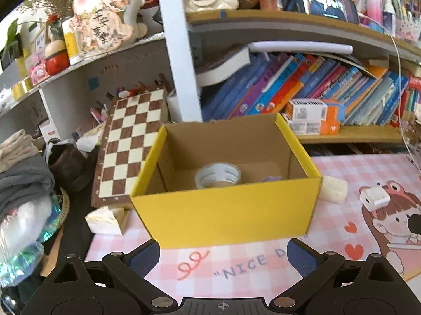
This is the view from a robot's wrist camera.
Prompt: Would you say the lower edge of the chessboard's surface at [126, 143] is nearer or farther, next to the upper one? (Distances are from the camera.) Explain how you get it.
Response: Normal (right, down, forward): [-0.14, -0.46, -0.88]
Result: nearer

